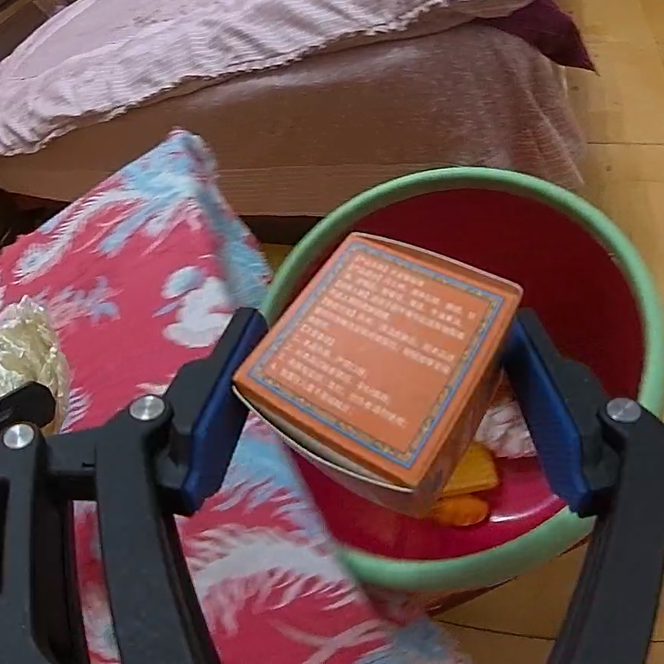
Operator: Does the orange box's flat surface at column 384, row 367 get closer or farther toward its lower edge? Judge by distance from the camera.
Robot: Closer
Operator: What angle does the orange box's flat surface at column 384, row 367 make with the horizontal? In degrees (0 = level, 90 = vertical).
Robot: 11 deg
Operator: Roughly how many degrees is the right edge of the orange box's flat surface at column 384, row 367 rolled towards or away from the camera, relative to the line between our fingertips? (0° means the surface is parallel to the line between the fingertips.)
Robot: 6 deg towards
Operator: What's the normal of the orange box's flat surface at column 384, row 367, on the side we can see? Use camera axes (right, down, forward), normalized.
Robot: (-0.18, -0.49, -0.85)
